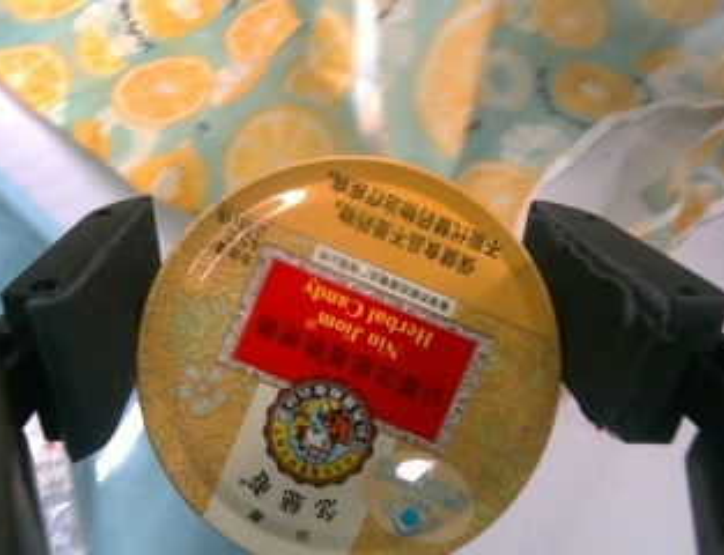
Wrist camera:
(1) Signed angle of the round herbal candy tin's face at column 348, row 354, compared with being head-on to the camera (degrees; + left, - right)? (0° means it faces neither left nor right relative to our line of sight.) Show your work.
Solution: Normal (right, down, forward): (0.09, -0.03, -1.00)
Result: -4
